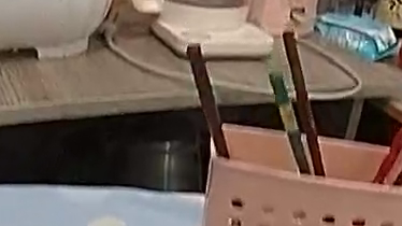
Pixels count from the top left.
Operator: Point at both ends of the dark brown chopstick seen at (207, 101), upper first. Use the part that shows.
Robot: (191, 44) and (224, 159)
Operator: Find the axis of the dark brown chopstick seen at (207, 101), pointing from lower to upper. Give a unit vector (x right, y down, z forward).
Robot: [-0.23, -0.78, -0.58]
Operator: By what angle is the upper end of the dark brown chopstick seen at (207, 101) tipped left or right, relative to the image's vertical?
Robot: Left by 16 degrees
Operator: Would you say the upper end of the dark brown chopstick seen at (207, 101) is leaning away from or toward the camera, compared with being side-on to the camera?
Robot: Toward
